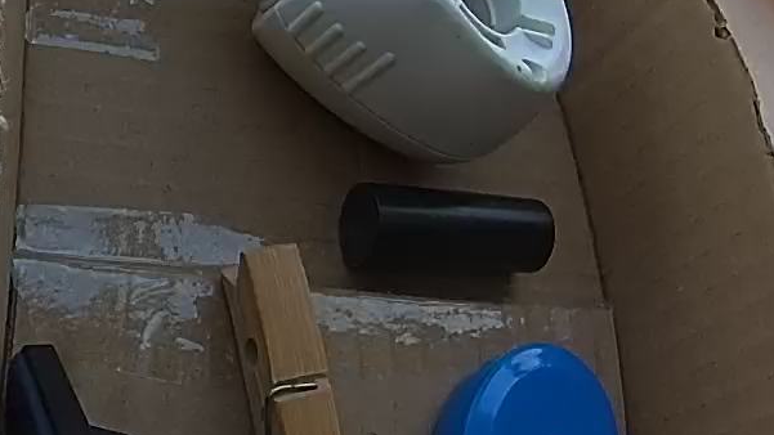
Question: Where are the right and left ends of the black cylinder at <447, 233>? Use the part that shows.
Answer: <554, 240> and <339, 225>

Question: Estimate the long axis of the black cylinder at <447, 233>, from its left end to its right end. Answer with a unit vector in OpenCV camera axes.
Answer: x=0.85, y=0.07, z=0.52

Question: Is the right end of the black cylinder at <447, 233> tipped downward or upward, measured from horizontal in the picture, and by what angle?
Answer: Down by 4°

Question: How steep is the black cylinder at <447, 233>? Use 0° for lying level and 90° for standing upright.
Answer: 3°

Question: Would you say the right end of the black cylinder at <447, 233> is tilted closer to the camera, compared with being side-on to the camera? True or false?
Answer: False

